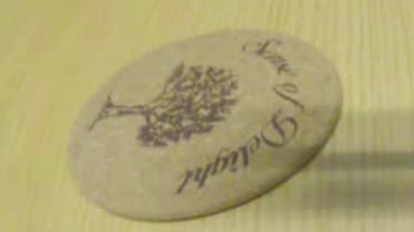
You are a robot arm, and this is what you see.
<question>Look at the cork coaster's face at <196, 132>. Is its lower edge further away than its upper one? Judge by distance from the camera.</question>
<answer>no</answer>
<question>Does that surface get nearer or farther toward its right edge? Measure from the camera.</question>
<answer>nearer</answer>
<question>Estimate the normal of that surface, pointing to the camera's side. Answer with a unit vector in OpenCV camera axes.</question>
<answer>x=-0.25, y=-0.63, z=-0.73</answer>
